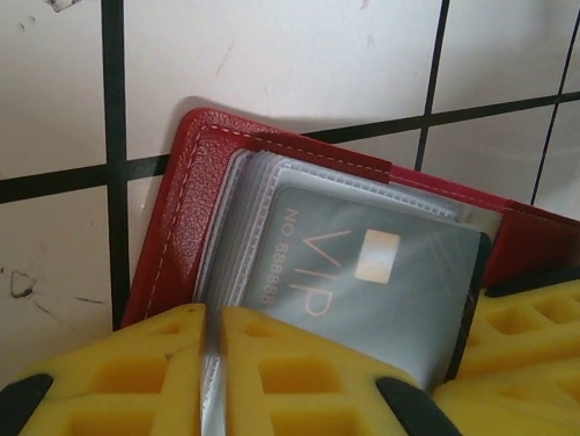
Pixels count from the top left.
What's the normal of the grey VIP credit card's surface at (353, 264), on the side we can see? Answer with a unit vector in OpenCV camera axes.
(0.48, 0.21, -0.85)
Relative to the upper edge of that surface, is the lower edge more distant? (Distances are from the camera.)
Yes
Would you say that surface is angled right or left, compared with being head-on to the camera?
Right
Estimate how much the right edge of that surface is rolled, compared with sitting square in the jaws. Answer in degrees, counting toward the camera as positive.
-19
